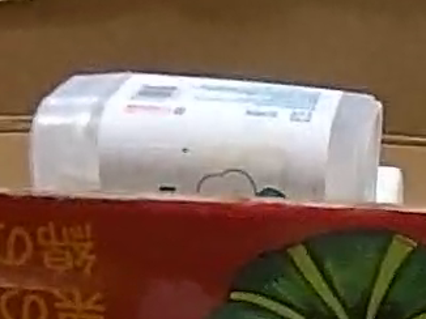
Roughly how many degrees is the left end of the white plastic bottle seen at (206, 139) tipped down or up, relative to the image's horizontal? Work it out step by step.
Ends: left (30, 128); right (382, 156)
Result: up by 5 degrees
